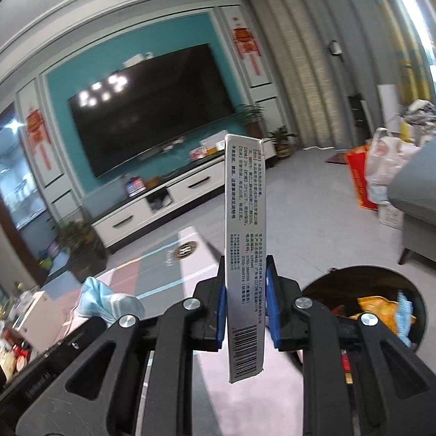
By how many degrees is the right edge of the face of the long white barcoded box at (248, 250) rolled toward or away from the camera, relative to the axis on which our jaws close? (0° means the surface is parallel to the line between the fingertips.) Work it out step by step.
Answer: Normal (right, down, forward): (0.34, -0.03, -0.94)
Line between the fingertips: (0.99, 0.01, -0.14)
Result: 28° away
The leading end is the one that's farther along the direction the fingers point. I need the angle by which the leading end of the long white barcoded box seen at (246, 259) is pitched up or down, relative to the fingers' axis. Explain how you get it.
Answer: Ends: upper (246, 134); lower (247, 382)
Axis, lower to upper (right, down, forward): (0.01, -1.00, 0.03)
Fingers: (0.14, -0.30, 0.94)
Result: 71° up
